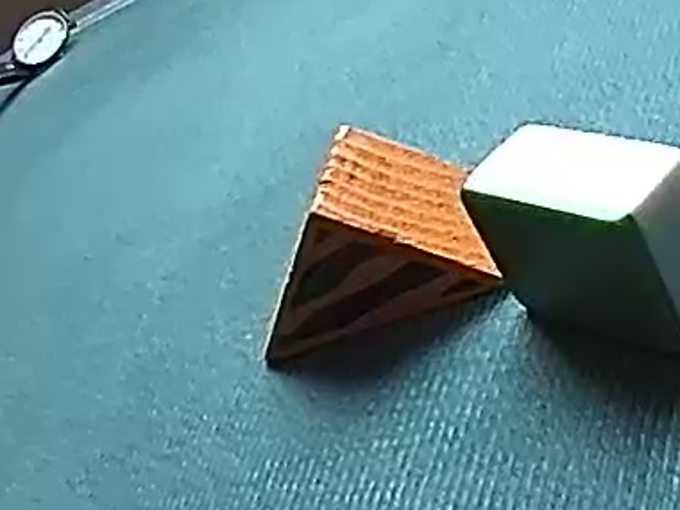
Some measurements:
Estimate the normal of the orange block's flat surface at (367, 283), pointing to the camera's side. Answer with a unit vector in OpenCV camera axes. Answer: x=-0.18, y=0.62, z=-0.76
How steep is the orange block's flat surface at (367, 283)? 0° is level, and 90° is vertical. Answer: 89 degrees
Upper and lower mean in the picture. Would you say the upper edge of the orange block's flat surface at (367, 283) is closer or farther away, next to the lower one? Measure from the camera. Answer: closer
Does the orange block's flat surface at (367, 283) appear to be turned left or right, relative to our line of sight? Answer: left
